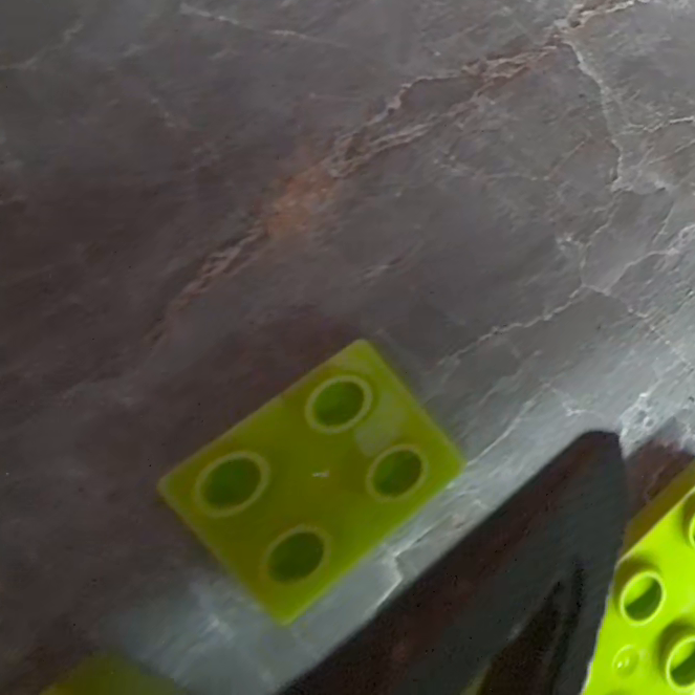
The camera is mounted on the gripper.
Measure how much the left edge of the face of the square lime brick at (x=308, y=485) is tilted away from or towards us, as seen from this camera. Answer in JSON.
{"direction": "away", "degrees": 8}
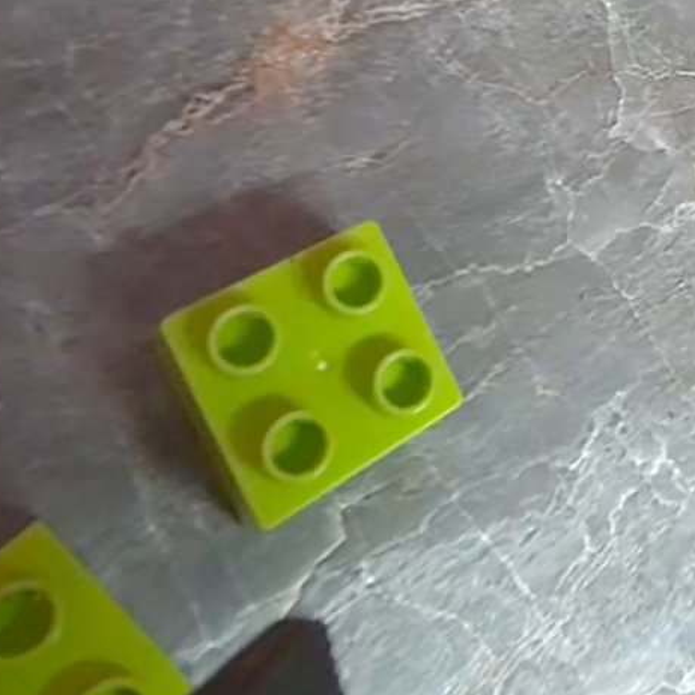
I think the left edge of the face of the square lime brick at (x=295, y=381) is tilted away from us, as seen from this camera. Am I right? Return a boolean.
False
